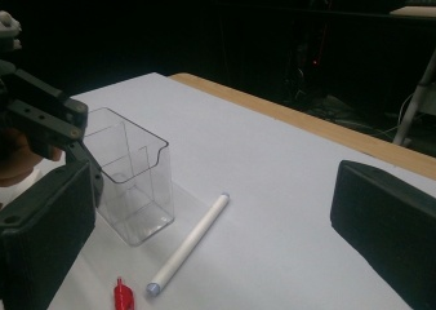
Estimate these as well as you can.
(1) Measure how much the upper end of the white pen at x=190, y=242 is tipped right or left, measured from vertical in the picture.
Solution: 38° right.
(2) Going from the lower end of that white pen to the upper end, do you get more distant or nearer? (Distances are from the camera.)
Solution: More distant.
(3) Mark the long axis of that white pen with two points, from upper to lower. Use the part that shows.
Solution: x=228, y=194 and x=149, y=294
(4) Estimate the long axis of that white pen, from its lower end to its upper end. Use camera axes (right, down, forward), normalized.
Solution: [0.46, -0.47, 0.76]
